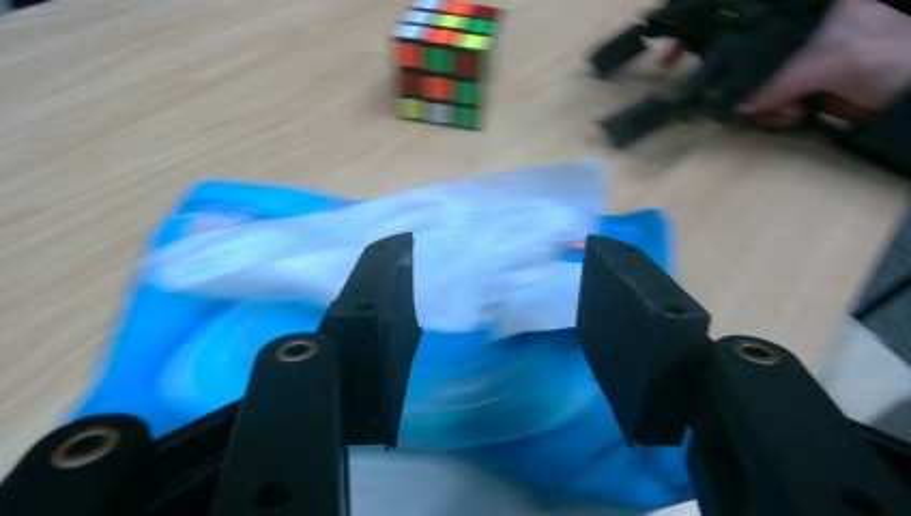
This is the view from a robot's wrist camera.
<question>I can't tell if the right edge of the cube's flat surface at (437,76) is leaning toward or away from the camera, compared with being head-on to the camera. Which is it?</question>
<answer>toward the camera</answer>
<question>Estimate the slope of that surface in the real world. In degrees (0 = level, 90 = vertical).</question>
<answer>85°</answer>
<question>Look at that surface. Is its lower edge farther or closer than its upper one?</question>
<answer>farther</answer>
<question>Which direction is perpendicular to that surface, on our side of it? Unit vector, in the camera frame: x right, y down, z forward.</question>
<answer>(-0.20, 0.73, -0.65)</answer>
